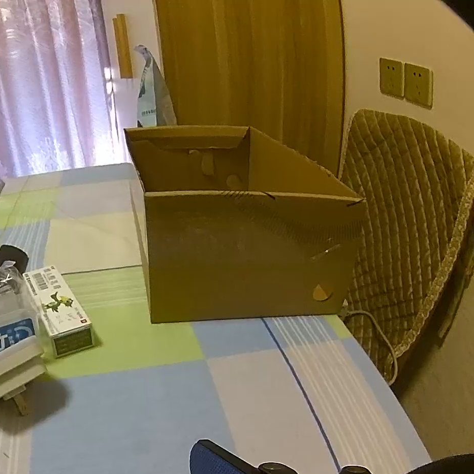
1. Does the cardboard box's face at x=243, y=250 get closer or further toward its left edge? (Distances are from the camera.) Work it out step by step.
Normal (right, down, forward): [0.27, 0.44, -0.86]
Result: closer
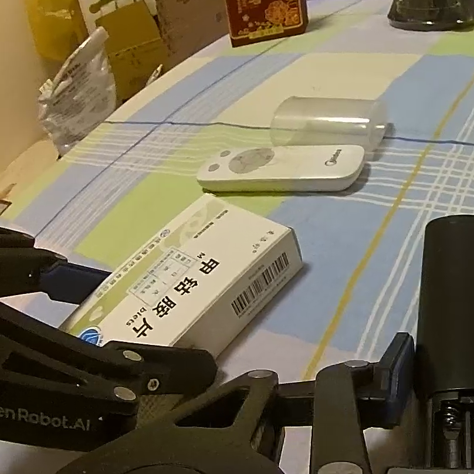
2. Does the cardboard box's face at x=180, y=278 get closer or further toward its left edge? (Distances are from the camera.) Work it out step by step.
Normal (right, down, forward): [-0.33, -0.73, -0.60]
Result: further
